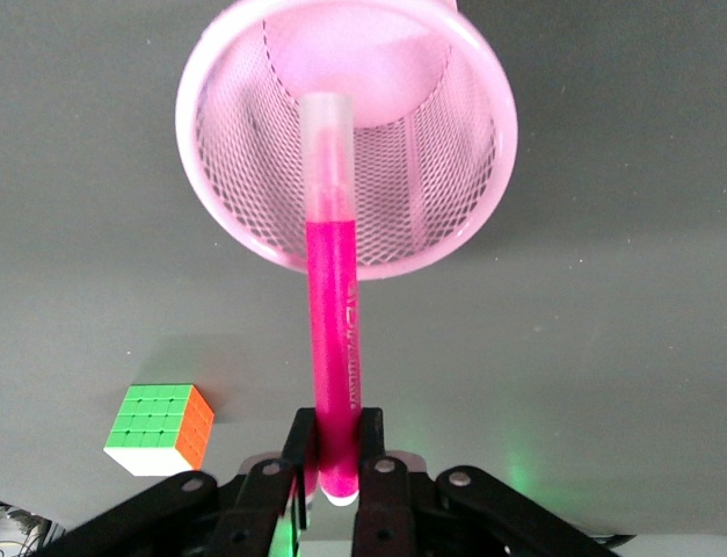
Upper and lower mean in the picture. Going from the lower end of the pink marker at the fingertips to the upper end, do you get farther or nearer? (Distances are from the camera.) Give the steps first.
Ends: upper <324, 93>; lower <342, 505>
Axis, lower to upper (right, down, forward): [-0.03, -0.98, -0.18]
Result: Nearer.
